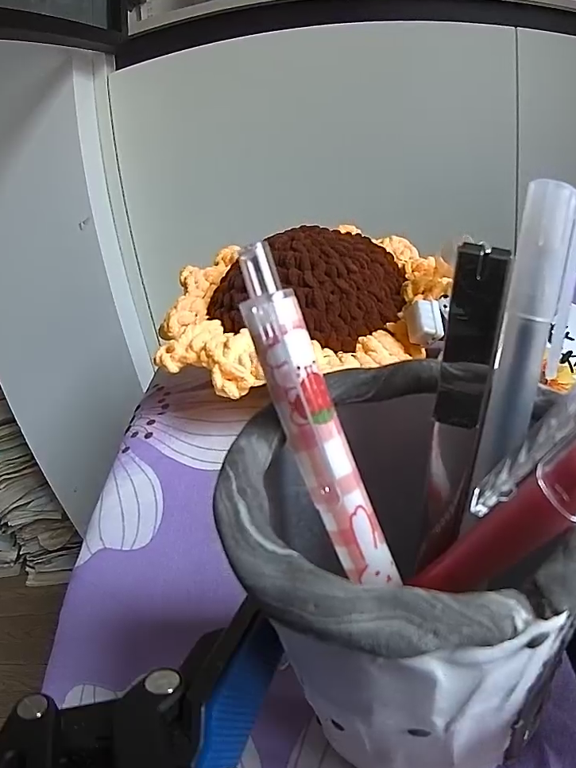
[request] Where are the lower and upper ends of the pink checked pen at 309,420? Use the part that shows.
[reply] 378,593 and 250,244
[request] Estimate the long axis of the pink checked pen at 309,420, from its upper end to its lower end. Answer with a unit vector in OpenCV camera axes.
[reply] [0.34, 0.94, -0.05]
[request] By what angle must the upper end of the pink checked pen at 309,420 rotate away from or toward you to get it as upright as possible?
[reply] turn it toward me by 31 degrees
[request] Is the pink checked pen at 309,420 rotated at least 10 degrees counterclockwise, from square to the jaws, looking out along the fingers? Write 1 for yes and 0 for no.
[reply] 1
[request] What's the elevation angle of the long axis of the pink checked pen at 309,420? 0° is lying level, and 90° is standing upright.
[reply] 58 degrees
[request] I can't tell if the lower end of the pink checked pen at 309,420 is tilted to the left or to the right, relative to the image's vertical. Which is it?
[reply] right
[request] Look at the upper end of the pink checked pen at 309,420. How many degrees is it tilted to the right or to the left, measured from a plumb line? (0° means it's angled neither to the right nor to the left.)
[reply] left by 10 degrees
